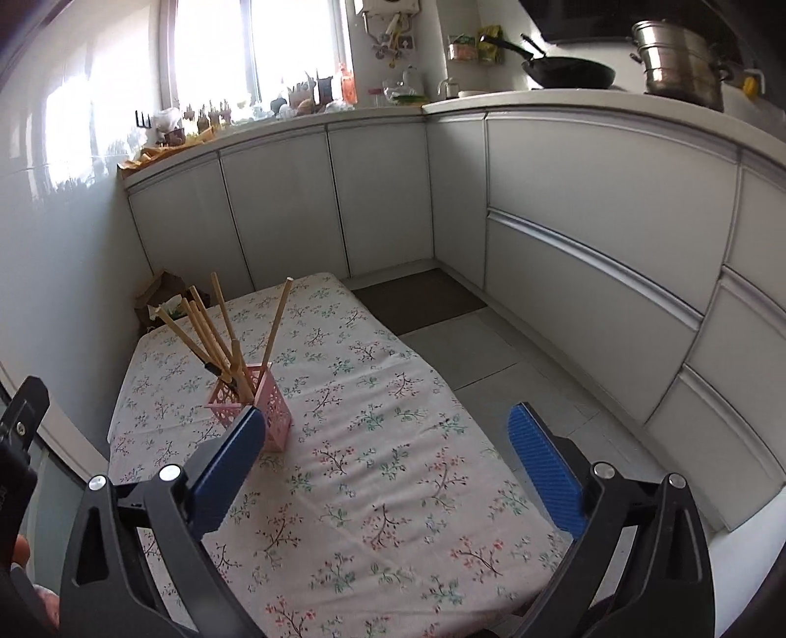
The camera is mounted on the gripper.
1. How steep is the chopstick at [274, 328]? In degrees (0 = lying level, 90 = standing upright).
57 deg
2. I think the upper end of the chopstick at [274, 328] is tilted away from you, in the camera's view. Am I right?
no
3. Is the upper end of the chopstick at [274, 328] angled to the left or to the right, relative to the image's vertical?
right
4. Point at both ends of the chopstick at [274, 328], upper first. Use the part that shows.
[290, 277] and [260, 380]
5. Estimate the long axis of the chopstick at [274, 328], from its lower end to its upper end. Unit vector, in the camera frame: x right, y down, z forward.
(0.42, -0.84, -0.34)
